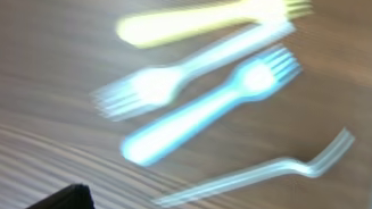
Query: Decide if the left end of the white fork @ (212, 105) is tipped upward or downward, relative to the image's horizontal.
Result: Down
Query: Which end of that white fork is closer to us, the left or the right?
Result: Right
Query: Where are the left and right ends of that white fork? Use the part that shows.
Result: (126, 160) and (292, 54)
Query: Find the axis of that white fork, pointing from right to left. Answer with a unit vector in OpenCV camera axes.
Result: x=-0.82, y=0.53, z=0.20
